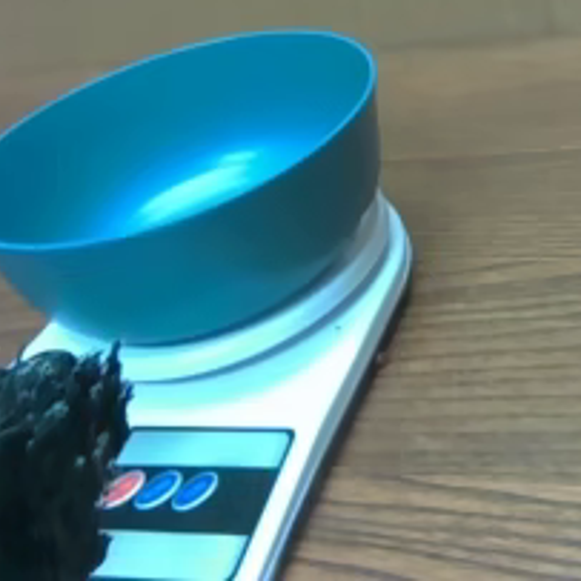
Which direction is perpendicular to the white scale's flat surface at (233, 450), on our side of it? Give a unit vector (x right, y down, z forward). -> [-0.32, -0.71, -0.63]
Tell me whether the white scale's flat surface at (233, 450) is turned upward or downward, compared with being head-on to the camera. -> upward
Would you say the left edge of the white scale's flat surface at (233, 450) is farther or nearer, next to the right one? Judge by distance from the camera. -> farther
